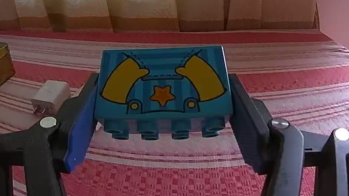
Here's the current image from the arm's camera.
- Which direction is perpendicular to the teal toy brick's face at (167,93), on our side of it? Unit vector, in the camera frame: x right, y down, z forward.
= x=0.00, y=-0.36, z=-0.93
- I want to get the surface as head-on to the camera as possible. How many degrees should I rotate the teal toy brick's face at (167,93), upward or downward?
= Turn it 22° downward.
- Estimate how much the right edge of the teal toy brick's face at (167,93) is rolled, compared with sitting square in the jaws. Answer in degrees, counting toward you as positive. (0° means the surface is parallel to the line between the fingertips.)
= 3
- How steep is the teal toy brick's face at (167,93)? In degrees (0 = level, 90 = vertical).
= 32°.
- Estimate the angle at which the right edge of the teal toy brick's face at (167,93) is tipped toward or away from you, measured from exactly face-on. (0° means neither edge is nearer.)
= 2° toward me.
